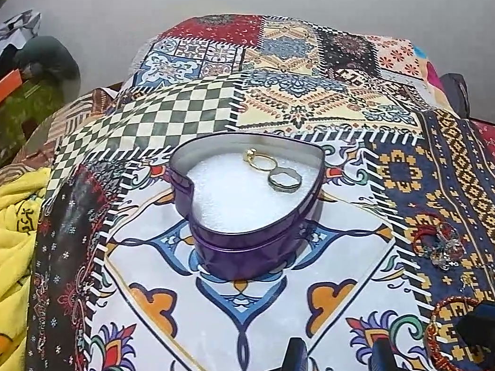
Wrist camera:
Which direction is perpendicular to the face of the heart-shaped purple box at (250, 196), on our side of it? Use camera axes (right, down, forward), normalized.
x=-0.08, y=-0.80, z=-0.59
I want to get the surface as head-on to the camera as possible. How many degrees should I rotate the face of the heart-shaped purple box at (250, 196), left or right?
turn it right by 7°
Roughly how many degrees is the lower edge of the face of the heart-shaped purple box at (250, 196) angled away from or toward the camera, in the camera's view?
toward by 52°
